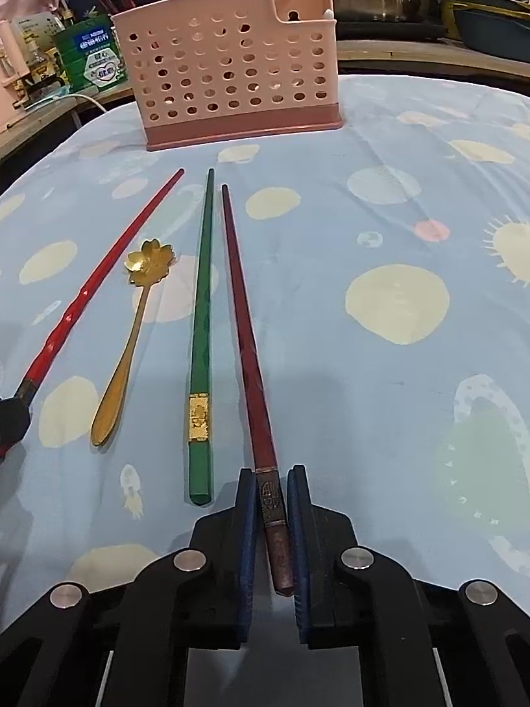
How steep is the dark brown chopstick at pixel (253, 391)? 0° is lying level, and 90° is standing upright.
2 degrees
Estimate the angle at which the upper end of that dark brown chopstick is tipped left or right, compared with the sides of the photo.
Left by 9 degrees
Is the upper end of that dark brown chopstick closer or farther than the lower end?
Farther
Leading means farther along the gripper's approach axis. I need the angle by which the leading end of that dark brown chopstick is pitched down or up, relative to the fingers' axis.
Up by 37 degrees
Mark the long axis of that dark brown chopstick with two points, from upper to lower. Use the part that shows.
(224, 185) and (287, 597)
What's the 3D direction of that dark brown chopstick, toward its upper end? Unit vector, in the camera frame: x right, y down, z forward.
[-0.14, -0.74, 0.66]
